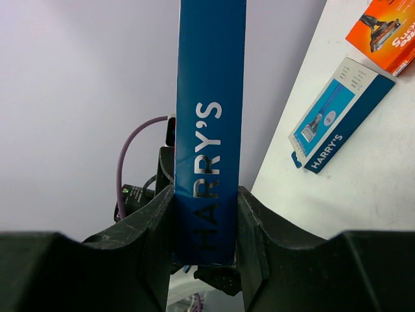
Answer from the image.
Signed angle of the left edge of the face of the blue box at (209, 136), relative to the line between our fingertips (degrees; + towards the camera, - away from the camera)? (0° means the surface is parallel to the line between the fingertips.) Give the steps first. Normal (right, down, forward): x=0.00, y=0.02, z=-1.00
Line between the fingertips: x=1.00, y=0.00, z=0.01
Result: -1
